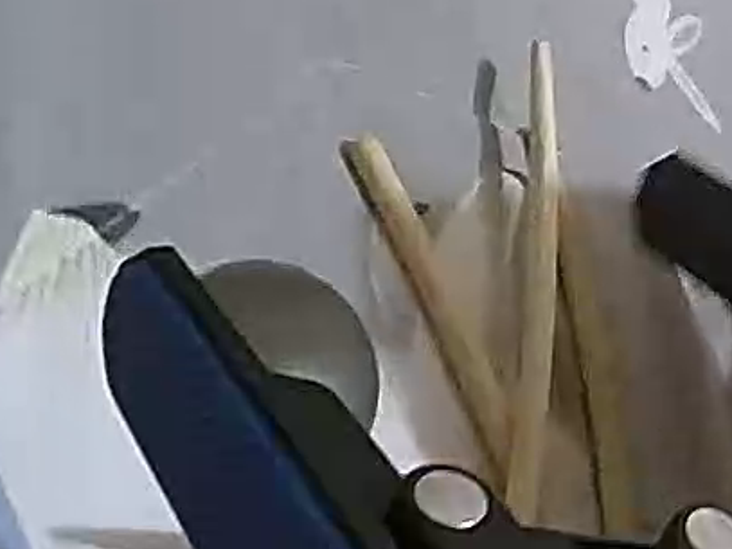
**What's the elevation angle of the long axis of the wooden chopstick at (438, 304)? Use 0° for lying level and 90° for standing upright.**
1 degree.

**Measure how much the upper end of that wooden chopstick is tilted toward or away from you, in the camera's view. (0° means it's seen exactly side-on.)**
4 degrees away.

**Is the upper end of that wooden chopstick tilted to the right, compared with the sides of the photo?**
No.

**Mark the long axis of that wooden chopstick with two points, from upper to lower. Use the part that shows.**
(353, 137) and (511, 476)

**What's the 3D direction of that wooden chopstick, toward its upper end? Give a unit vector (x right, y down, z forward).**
(-0.47, -0.87, 0.12)

